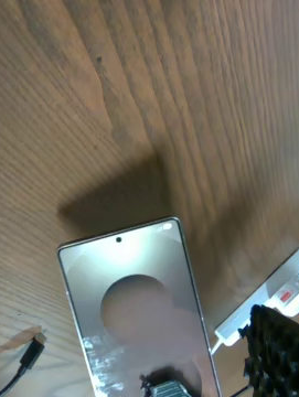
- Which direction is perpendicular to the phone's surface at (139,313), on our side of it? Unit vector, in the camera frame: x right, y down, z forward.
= (0.22, 0.16, -0.96)
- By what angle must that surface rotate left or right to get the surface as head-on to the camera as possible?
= turn it 12° left
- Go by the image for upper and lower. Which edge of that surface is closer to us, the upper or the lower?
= the upper edge
